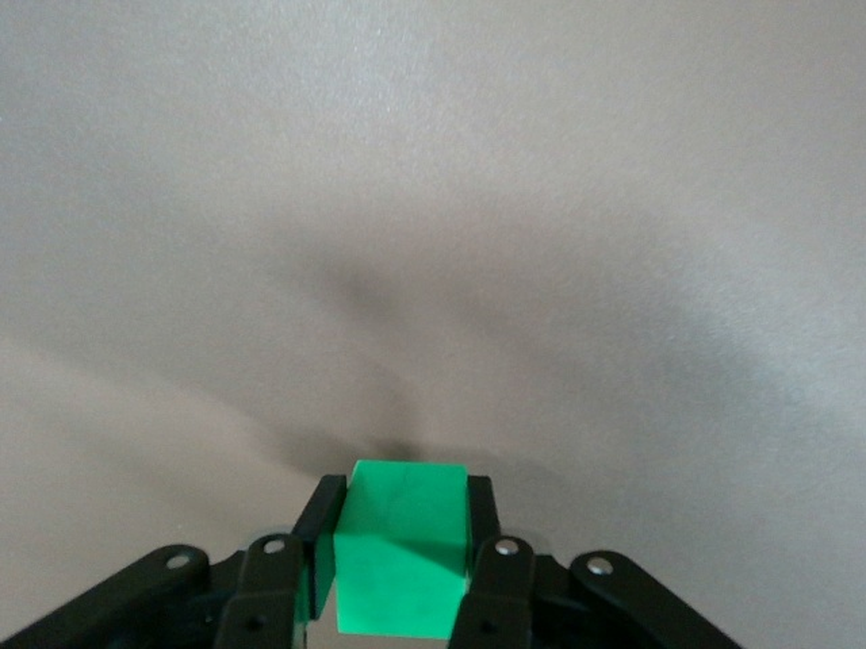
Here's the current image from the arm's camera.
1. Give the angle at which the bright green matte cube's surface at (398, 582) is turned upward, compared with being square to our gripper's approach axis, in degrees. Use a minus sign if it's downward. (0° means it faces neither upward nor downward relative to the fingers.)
-12
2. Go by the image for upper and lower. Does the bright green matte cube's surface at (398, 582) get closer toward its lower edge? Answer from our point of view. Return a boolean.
False
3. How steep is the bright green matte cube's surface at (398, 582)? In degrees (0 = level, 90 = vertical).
3 degrees
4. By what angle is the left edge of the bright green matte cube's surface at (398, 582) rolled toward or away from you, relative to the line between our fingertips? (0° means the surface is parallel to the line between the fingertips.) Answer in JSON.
{"direction": "away", "degrees": 2}
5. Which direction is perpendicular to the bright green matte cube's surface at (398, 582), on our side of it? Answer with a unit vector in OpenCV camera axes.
x=-0.04, y=0.29, z=-0.96
